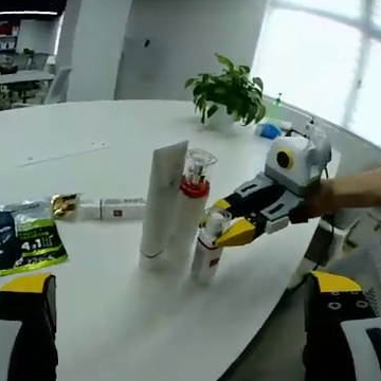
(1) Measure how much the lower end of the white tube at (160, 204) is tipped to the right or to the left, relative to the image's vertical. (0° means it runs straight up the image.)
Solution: To the left by 10 degrees
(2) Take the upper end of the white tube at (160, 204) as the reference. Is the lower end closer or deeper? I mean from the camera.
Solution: Deeper
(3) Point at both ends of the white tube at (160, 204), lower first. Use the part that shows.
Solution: (149, 269) and (173, 138)
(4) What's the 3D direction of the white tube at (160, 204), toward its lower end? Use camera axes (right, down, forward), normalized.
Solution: (-0.21, 0.83, 0.51)
